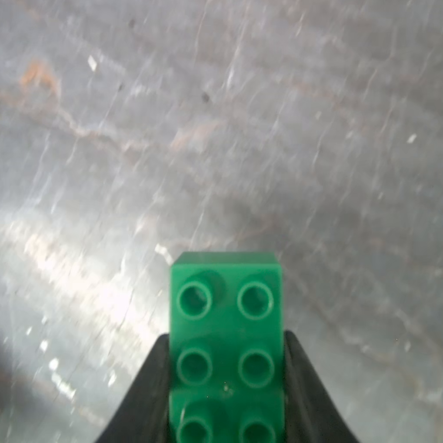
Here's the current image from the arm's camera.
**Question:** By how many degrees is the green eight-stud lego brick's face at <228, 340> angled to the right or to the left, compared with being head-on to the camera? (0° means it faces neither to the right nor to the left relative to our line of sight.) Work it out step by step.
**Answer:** Normal (right, down, forward): (-0.06, 0.01, -1.00)
Result: 3 degrees left

